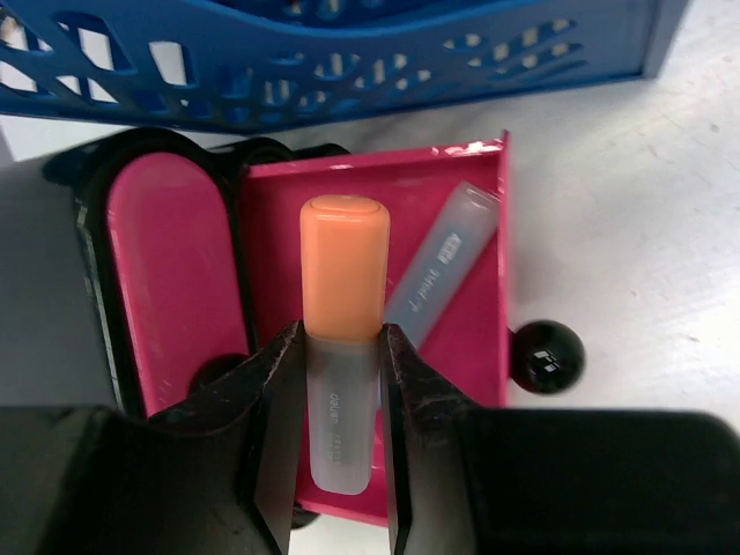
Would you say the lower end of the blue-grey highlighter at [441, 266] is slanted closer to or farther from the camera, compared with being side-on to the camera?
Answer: Farther from the camera
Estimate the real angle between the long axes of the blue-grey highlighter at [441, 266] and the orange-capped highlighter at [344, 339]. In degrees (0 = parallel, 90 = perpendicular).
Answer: 24°
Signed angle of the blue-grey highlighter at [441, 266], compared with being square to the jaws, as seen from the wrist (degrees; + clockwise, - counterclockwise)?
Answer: 28
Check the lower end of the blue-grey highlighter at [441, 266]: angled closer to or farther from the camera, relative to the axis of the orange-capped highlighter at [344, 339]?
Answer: Closer to the camera
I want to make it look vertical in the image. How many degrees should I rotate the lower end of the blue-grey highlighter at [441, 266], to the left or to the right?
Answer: Turn it to the right by 30°
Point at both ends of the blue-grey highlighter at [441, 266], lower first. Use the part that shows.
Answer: [399, 338] and [485, 191]
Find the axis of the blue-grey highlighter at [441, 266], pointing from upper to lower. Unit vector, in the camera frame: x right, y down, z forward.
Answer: (-0.44, 0.83, 0.35)
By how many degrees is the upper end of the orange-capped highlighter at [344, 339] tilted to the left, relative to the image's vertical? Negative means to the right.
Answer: -1
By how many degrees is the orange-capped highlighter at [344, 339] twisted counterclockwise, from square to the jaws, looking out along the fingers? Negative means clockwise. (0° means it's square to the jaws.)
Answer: -3
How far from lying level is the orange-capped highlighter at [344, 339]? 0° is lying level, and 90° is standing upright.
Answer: 13°
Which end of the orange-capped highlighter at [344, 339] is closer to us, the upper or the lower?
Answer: The upper end
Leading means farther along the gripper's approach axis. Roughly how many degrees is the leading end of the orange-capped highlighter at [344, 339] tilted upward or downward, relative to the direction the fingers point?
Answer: Upward by 68°
